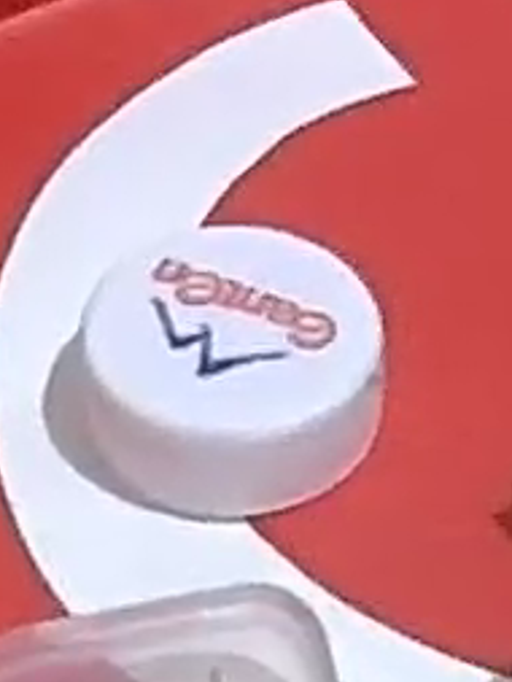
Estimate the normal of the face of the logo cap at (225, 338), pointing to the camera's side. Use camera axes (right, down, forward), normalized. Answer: [-0.01, -0.65, -0.76]
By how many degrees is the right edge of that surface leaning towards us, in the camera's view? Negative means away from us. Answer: 2
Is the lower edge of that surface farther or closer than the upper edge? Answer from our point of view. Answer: closer
